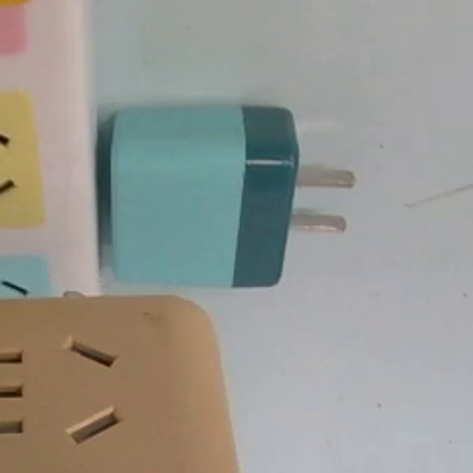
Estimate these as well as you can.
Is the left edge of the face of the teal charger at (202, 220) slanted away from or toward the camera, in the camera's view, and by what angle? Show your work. Normal (right, down, forward): x=0.06, y=0.49, z=-0.87
Result: 2° toward
